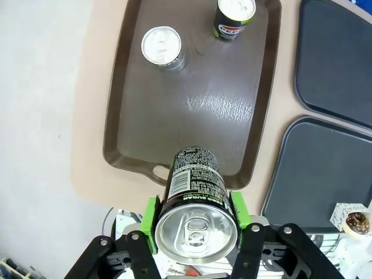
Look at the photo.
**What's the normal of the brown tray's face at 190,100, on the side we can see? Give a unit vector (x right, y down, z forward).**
[-0.06, 0.20, -0.98]

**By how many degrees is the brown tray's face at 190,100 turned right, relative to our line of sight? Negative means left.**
-2

